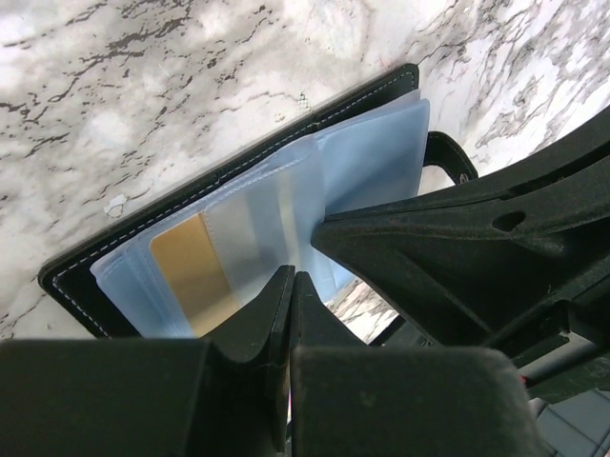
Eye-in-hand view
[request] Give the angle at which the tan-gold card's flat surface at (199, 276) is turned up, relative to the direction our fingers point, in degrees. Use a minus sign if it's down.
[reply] 16
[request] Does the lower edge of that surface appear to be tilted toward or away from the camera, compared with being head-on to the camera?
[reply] Away.
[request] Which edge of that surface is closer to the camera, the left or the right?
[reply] Left.
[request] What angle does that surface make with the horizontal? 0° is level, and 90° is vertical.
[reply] 3 degrees.
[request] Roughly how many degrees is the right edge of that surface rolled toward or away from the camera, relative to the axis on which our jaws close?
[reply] Away by 40 degrees.
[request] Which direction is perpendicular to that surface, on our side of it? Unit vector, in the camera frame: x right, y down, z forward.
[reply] [0.64, 0.42, -0.64]
